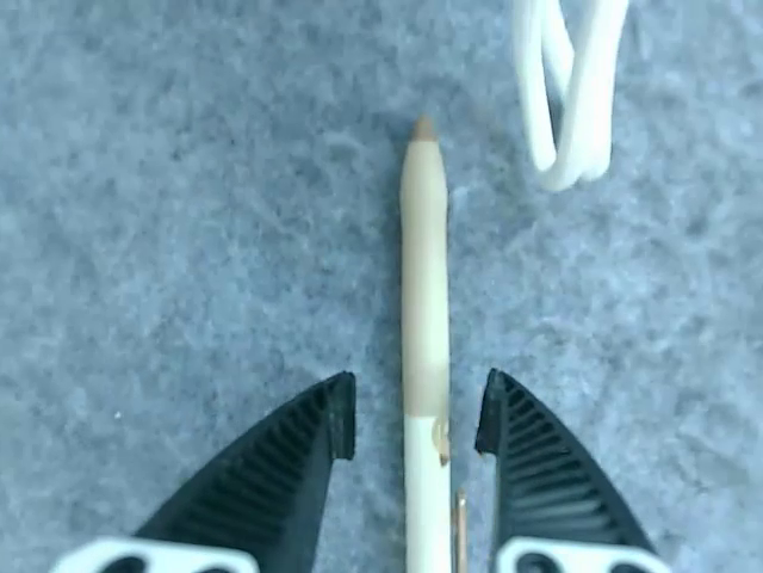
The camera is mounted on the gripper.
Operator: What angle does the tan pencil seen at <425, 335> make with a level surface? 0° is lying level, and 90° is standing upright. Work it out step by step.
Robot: Ends: upper <424, 117>; lower <427, 572>
Axis, lower to upper (right, down, forward): [-0.01, -1.00, 0.01]
Up: [-0.04, 0.00, -1.00]
Result: 1 degree.
